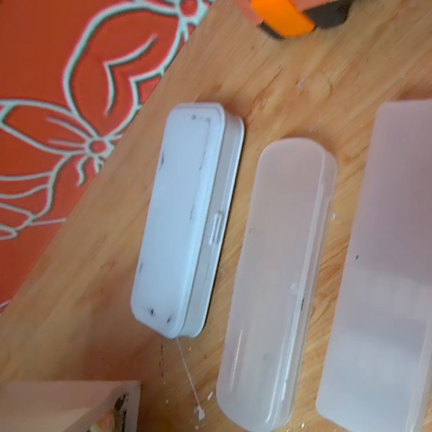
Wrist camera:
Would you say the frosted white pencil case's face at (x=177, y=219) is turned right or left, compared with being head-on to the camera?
left
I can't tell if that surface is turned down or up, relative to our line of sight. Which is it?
up
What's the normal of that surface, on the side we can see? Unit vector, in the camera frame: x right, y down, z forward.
(-0.79, -0.21, -0.58)
